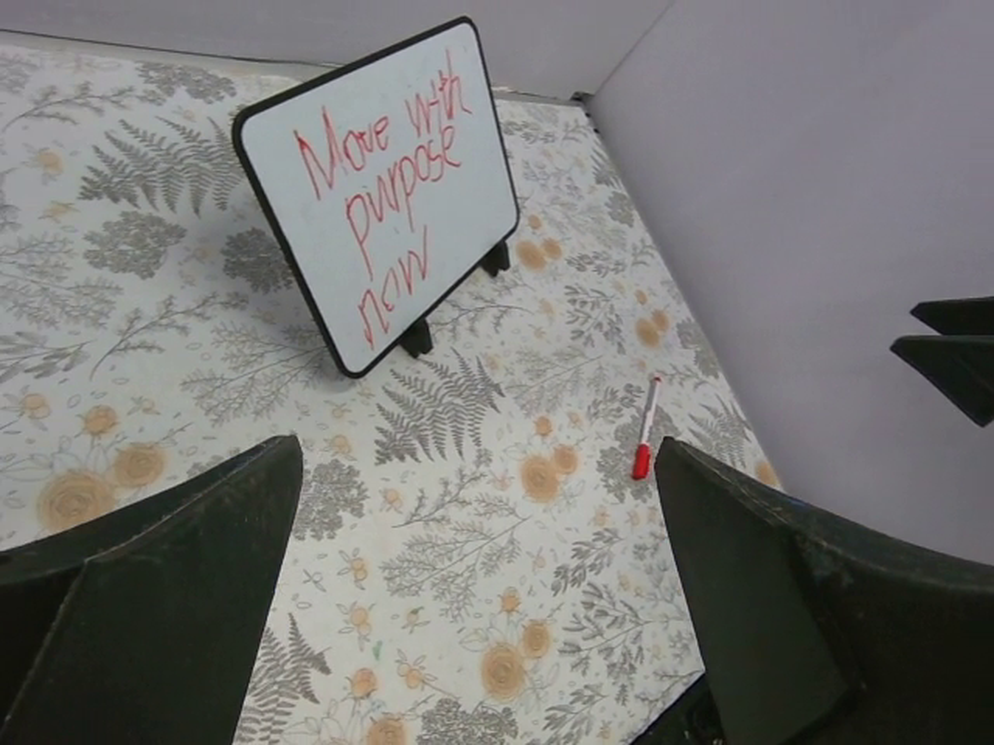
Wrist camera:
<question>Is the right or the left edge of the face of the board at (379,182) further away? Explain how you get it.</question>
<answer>Normal (right, down, forward): x=0.84, y=0.12, z=-0.53
Result: Right</answer>
